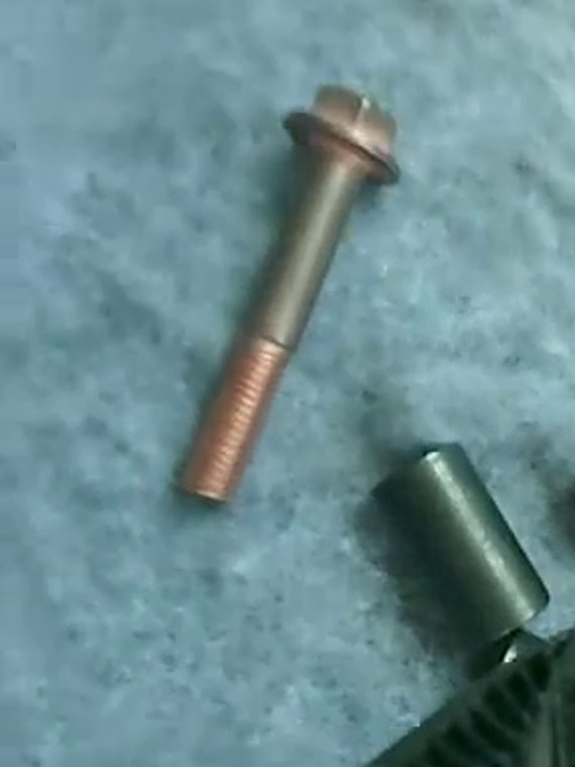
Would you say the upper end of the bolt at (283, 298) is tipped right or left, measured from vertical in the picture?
right
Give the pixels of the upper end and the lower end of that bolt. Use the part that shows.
(365, 97) and (202, 496)
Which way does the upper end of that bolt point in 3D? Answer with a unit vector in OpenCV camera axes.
[0.37, -0.93, 0.03]
